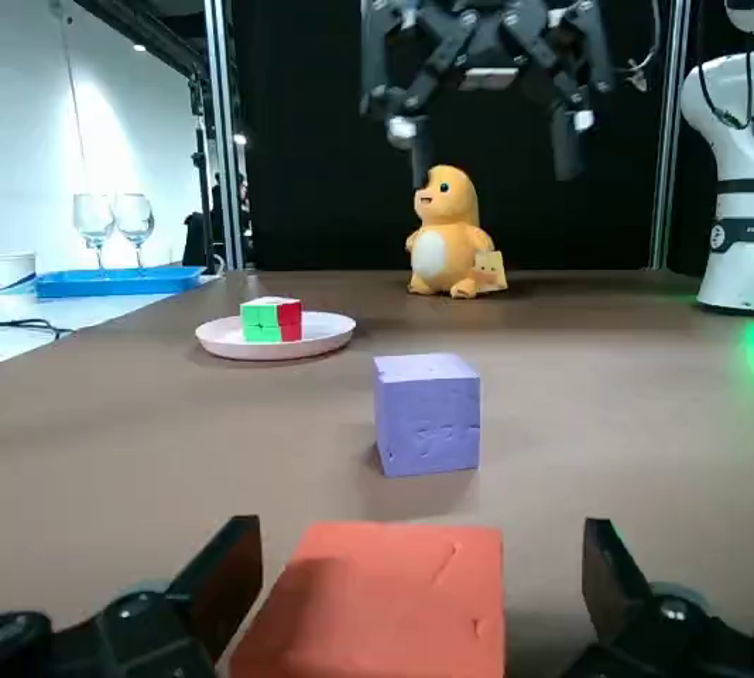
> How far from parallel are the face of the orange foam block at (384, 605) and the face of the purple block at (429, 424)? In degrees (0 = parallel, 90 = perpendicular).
89°.
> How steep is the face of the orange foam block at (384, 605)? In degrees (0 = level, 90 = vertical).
1°.
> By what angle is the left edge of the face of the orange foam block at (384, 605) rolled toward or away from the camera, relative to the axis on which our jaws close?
Toward by 1°.
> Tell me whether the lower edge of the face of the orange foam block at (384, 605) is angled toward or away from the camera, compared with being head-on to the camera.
Toward.
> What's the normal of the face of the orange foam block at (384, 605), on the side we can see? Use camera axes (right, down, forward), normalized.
[-0.02, -0.97, -0.23]
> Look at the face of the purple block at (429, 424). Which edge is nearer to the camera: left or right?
Left.
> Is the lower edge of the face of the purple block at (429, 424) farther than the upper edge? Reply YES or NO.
YES
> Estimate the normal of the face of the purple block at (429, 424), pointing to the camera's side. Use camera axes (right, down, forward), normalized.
[0.10, 0.24, -0.97]
